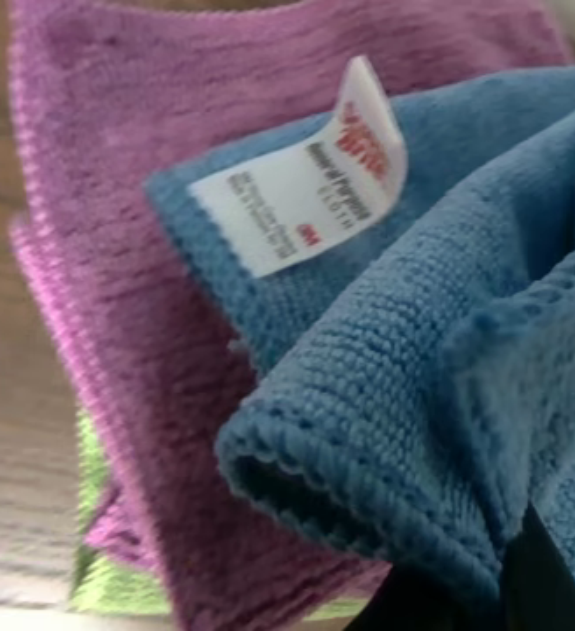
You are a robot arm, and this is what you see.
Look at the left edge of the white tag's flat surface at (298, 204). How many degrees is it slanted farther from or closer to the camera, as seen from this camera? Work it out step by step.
Normal (right, down, forward): x=0.00, y=-0.38, z=-0.93
Result: 2 degrees closer
